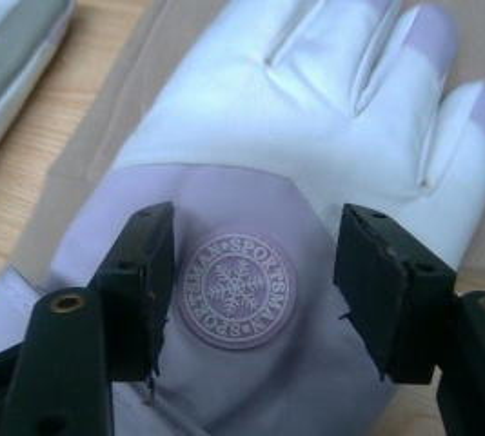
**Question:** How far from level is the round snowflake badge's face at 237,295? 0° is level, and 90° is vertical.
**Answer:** 16 deg

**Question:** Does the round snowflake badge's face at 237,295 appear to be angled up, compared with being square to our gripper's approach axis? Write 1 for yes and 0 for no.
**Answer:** 1

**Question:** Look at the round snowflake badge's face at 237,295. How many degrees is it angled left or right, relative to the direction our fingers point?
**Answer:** 3 deg left

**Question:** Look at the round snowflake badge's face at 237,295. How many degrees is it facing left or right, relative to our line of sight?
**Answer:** 0 deg

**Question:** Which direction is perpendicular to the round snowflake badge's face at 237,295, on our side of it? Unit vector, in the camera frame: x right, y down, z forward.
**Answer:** x=0.02, y=-0.18, z=-0.98

